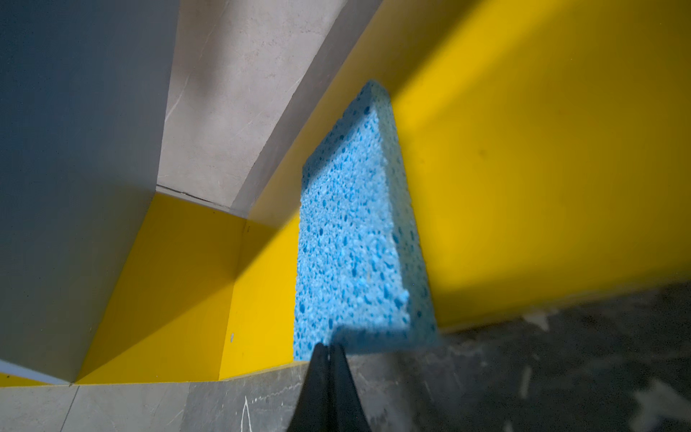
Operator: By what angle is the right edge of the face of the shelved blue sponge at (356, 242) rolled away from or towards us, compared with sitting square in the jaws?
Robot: 55° towards us
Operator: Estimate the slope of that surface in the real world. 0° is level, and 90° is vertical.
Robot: 1°
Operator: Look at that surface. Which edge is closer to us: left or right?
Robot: the right edge
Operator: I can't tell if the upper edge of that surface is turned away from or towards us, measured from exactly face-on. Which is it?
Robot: away from us
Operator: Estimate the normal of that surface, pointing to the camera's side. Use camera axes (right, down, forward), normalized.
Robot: x=-0.78, y=-0.28, z=-0.56
